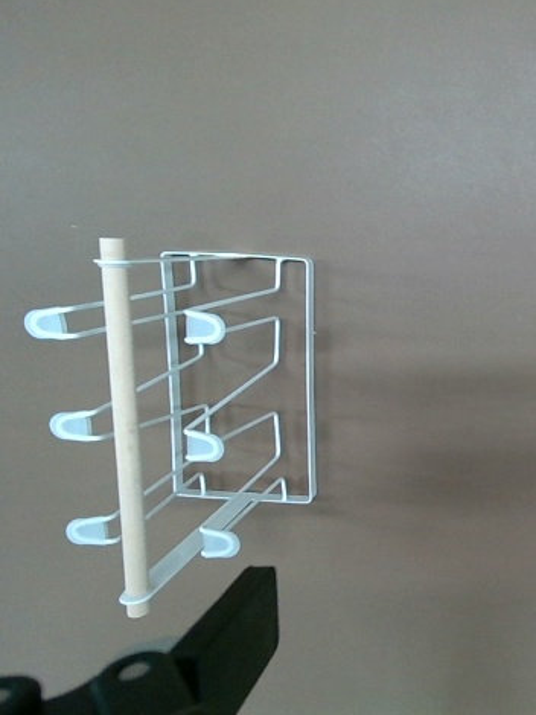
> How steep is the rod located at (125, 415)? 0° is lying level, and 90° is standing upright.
2°
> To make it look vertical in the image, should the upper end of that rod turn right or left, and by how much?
Turn it right by 4°
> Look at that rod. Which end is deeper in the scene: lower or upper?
The lower end
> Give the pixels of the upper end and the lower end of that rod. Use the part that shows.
(112, 238) and (139, 597)
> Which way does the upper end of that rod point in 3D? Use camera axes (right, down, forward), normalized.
x=-0.01, y=-0.97, z=-0.25
